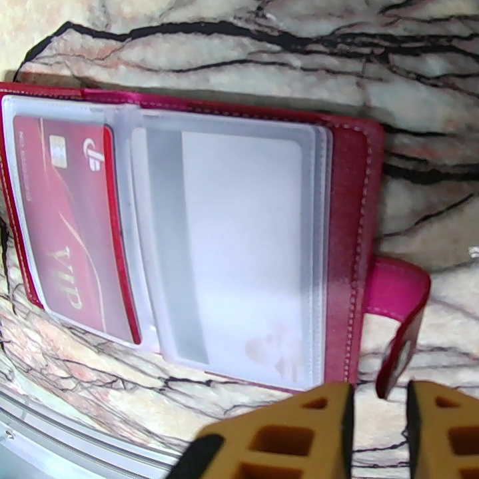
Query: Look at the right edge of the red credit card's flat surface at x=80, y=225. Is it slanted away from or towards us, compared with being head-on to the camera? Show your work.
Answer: Normal (right, down, forward): x=-0.35, y=0.42, z=-0.84
Result: towards
